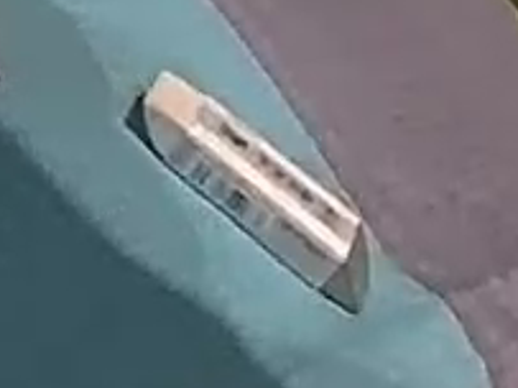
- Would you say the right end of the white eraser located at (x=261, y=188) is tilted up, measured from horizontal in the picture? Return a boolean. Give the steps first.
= Ends: right (x=375, y=284); left (x=143, y=95)
Result: false
